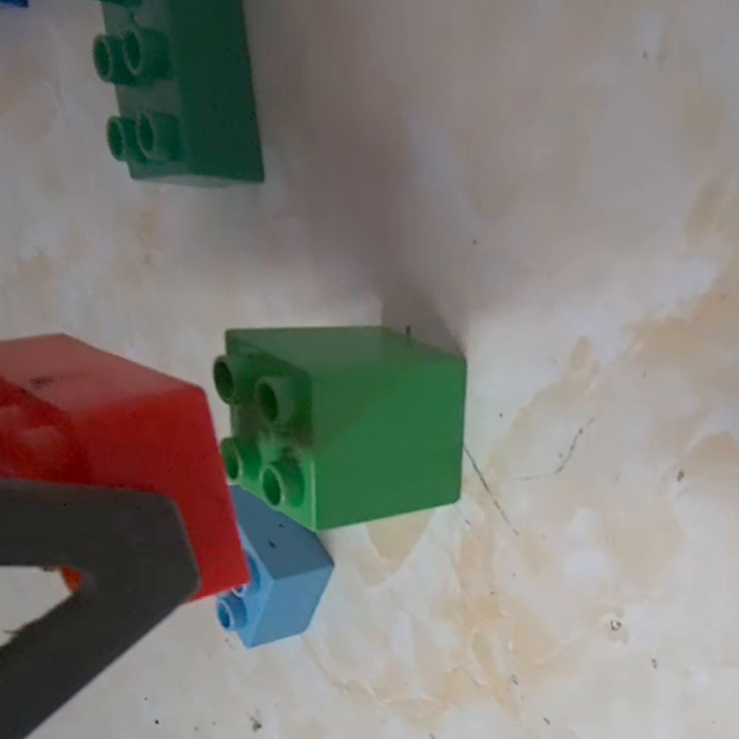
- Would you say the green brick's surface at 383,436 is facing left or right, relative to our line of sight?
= Right
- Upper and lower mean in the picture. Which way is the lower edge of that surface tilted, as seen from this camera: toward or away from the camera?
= Away
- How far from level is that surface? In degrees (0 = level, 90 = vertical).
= 88 deg
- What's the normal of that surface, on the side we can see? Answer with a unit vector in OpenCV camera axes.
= (0.55, 0.16, -0.82)
